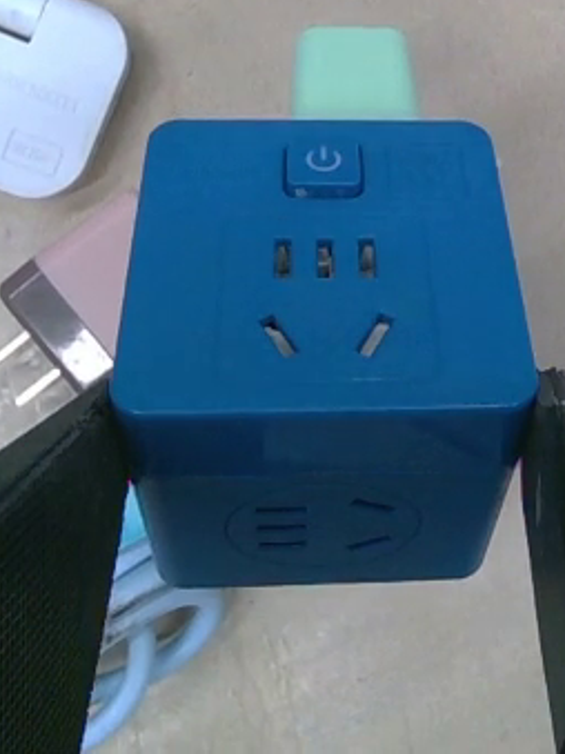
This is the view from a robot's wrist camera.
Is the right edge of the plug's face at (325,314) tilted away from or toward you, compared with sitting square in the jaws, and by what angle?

Away from me by 3°.

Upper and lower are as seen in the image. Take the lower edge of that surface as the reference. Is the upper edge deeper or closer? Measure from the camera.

Deeper.

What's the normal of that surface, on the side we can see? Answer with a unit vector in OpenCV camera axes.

[-0.02, -0.52, -0.85]

